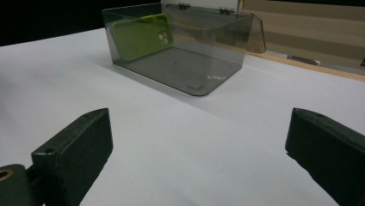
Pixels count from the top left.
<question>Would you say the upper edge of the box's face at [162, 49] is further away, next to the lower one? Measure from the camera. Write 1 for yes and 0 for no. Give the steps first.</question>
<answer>Normal (right, down, forward): (-0.61, 0.45, -0.65)
Result: 0</answer>
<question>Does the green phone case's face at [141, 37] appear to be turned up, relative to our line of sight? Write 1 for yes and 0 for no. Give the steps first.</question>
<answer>Normal (right, down, forward): (-0.62, 0.45, -0.65)
Result: 0</answer>
